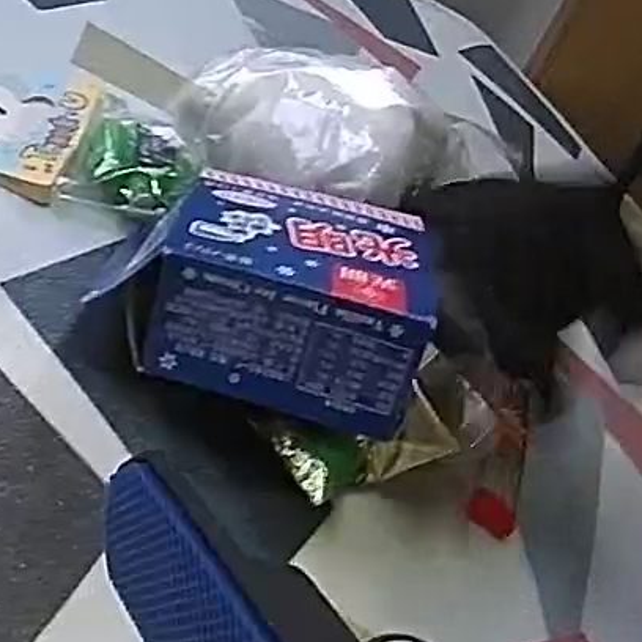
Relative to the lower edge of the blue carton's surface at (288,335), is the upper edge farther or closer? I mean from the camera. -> Closer.
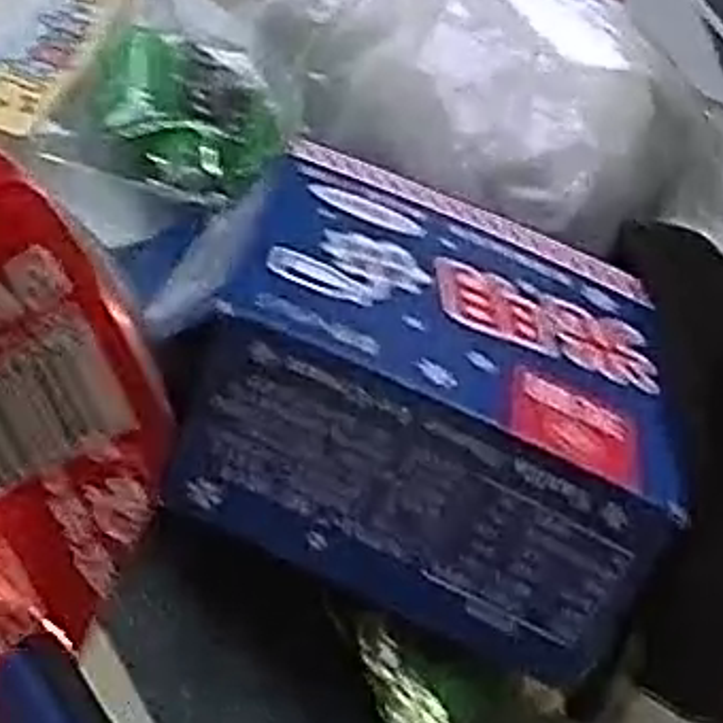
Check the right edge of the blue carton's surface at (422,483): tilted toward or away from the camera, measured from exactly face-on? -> Toward.
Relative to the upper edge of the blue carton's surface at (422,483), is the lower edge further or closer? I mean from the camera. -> Further.
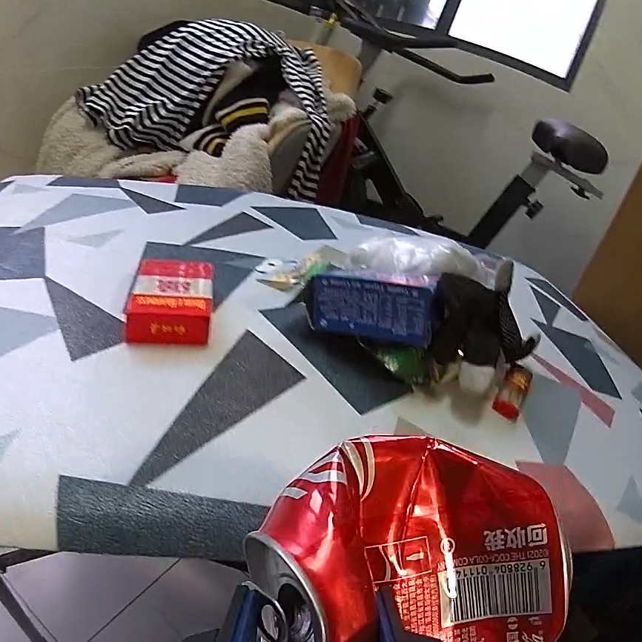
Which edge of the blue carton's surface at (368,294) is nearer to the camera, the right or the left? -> Right.
